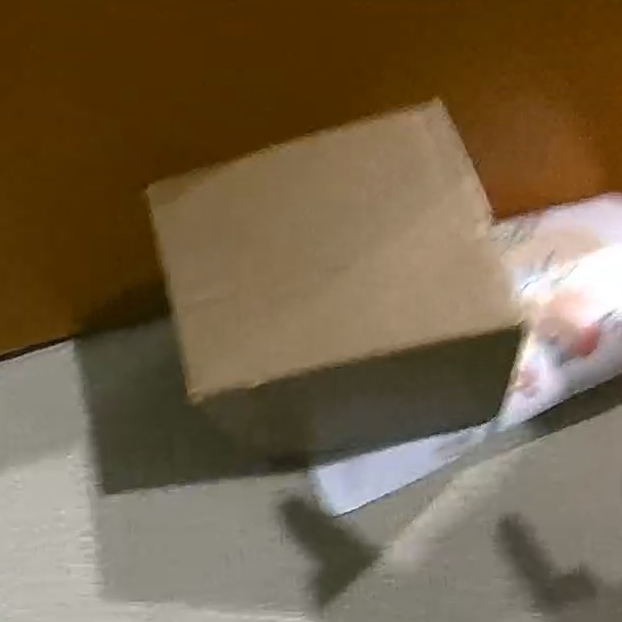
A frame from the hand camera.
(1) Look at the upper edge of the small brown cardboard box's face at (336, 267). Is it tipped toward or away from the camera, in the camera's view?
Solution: away
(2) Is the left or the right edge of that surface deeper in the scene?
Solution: left
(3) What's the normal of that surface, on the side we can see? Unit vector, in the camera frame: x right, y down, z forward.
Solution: x=-0.22, y=-0.41, z=-0.88
